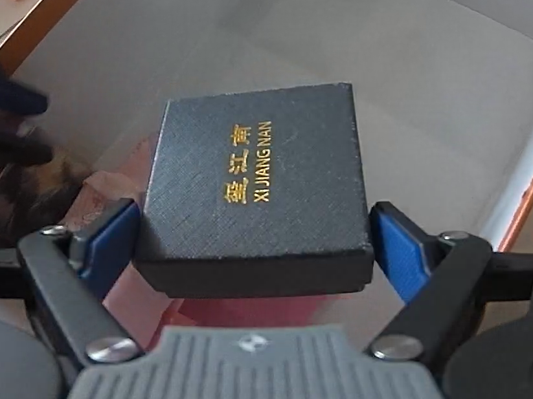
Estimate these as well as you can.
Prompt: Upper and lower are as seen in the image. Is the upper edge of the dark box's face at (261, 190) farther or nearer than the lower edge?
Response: farther

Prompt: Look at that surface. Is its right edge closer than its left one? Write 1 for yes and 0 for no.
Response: 1

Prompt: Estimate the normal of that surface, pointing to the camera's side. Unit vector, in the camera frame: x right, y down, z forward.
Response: (-0.15, -0.54, -0.83)

